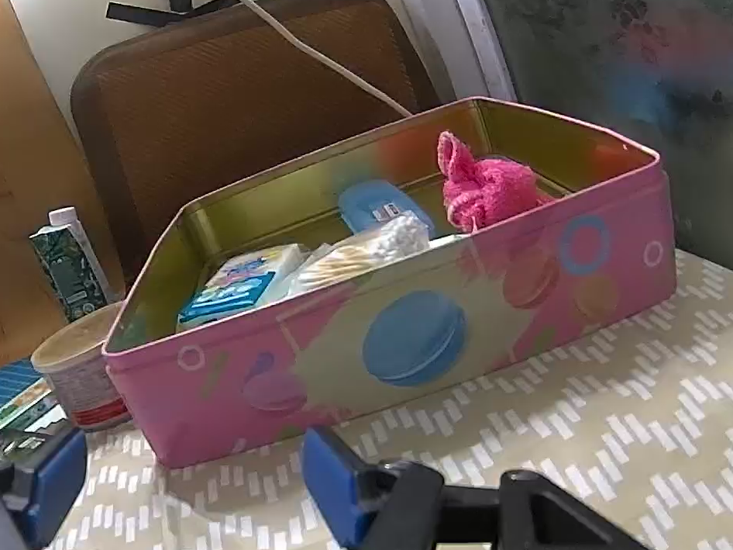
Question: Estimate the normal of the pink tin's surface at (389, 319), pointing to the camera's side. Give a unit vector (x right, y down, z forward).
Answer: (0.13, 0.37, -0.92)

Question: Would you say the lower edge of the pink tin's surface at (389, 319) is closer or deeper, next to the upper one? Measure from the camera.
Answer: Deeper

